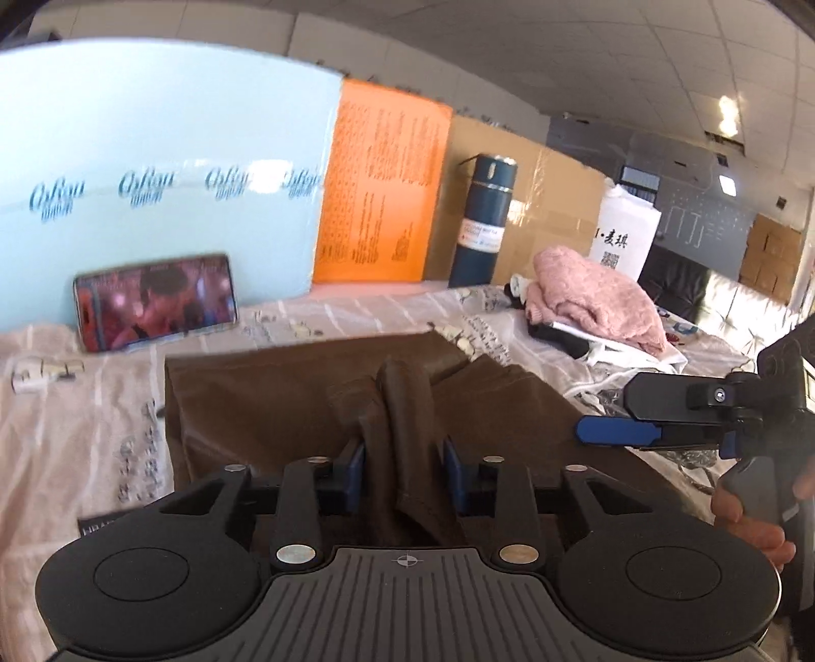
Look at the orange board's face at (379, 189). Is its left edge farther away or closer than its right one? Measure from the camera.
closer
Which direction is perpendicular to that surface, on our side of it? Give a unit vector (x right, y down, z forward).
[0.48, 0.40, -0.78]
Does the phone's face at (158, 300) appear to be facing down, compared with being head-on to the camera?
nope
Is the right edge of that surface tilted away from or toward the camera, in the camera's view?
away
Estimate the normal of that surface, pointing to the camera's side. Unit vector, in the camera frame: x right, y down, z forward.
[0.74, -0.11, -0.66]
